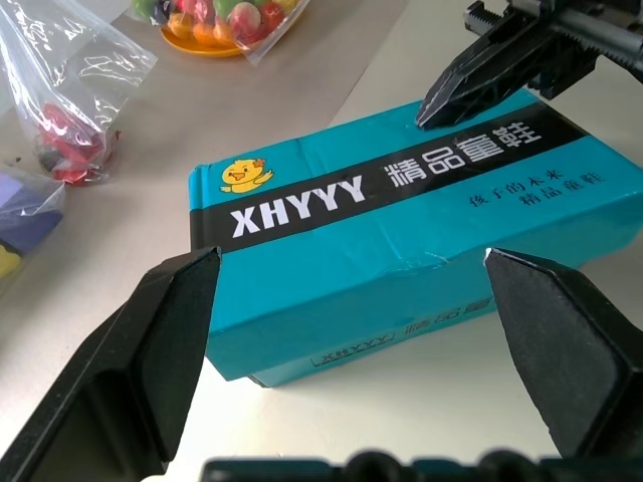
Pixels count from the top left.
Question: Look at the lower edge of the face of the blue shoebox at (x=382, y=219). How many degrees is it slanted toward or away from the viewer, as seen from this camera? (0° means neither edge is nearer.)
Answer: 42 deg toward.

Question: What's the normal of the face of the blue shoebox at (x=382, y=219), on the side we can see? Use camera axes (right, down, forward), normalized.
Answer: [-0.19, -0.62, -0.76]

